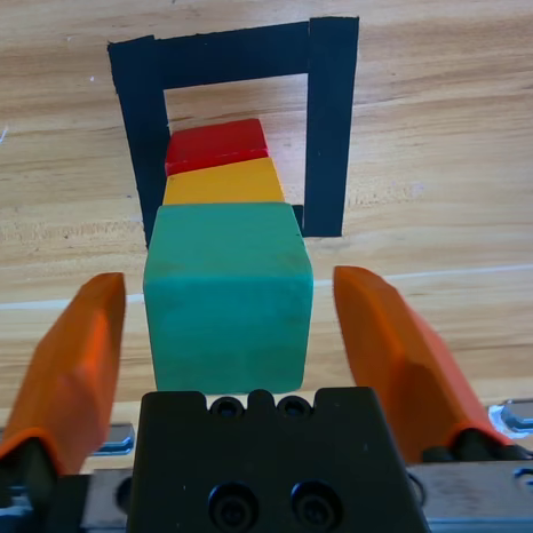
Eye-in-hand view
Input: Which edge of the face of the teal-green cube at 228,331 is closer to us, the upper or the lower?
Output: Upper
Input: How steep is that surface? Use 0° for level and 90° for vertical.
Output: 5 degrees
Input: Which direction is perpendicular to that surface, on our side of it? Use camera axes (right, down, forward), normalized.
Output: x=0.12, y=0.49, z=-0.86
